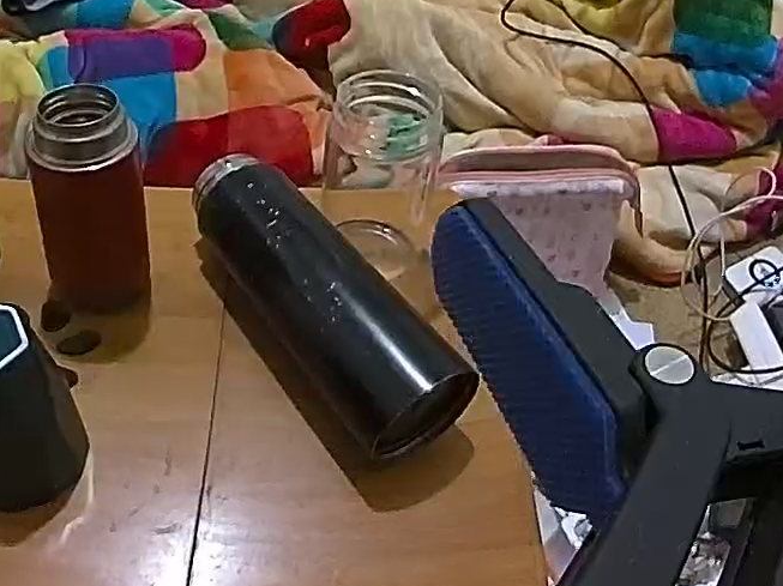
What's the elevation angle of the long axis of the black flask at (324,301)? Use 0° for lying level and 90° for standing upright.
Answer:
2 degrees.
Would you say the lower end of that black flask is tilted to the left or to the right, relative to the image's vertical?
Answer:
To the right.
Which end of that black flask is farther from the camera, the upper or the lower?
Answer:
The upper end.
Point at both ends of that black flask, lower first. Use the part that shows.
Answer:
(430,441) and (217,159)
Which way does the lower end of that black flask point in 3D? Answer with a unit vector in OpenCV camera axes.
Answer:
[0.56, 0.65, -0.51]
